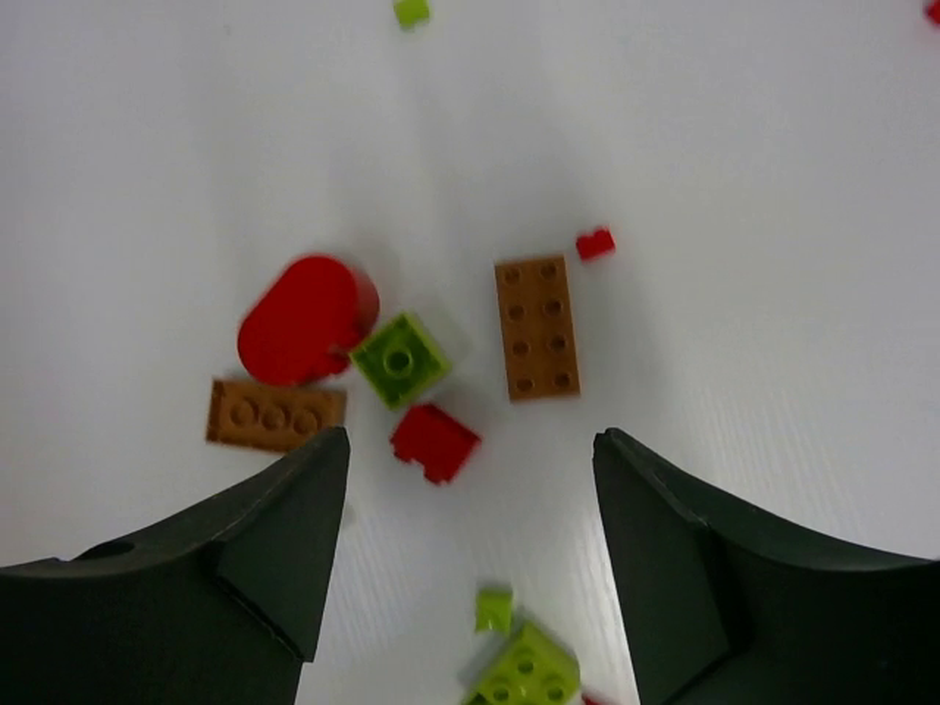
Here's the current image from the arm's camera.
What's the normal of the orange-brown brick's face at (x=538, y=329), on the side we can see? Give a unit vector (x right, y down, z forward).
(-0.17, -0.07, -0.98)
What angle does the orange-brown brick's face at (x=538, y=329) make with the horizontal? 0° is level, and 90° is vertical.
1°.
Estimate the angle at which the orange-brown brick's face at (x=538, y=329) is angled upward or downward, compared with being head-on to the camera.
6° upward.
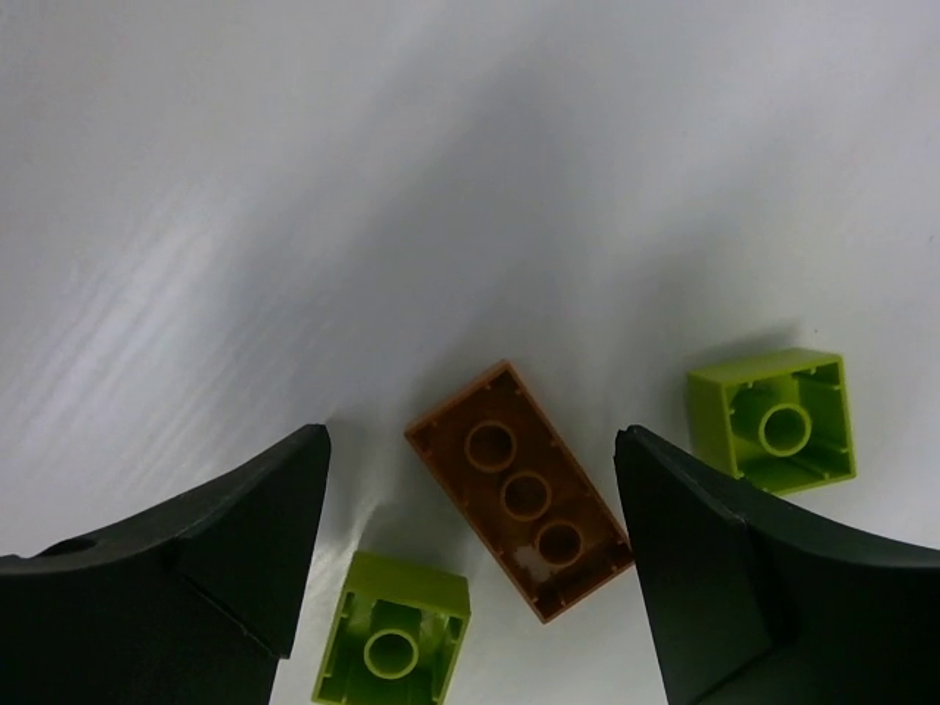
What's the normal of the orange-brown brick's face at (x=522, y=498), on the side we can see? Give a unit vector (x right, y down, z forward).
(0.07, 0.09, -0.99)
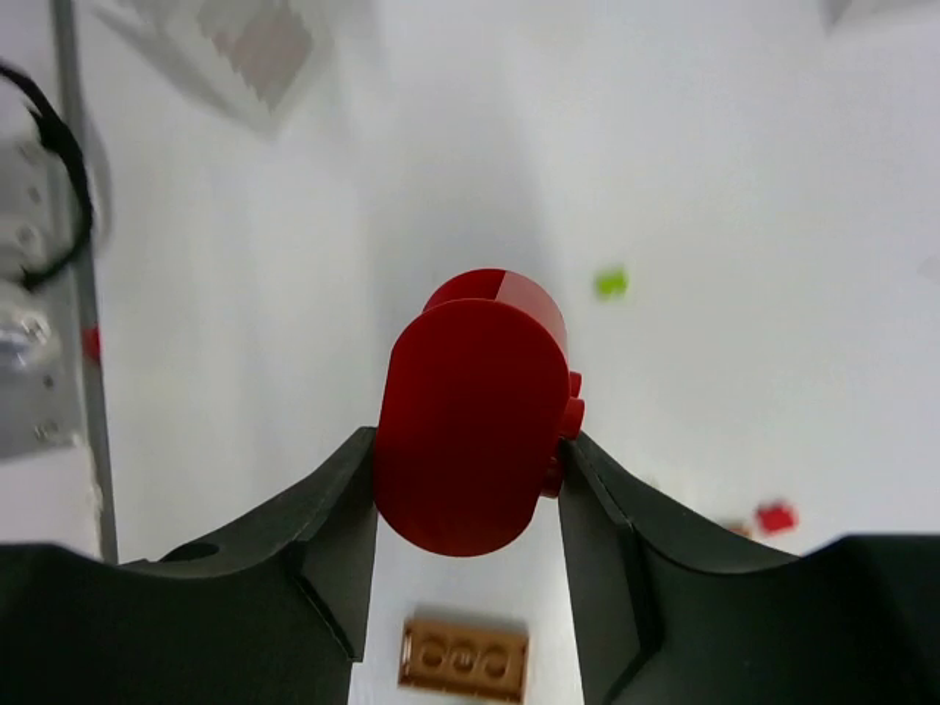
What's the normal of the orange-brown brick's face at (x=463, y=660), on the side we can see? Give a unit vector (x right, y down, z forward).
(-0.12, -0.24, -0.96)
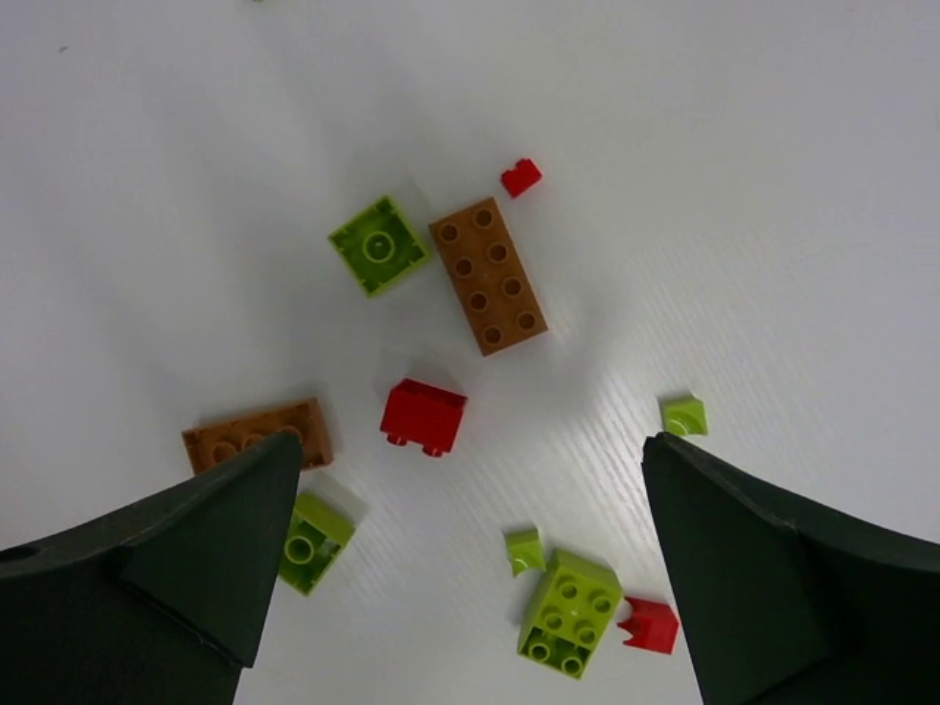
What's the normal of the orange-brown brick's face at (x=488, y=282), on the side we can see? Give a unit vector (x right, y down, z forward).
(-0.08, 0.10, -0.99)
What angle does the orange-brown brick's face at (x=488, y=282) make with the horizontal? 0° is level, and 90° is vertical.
1°.
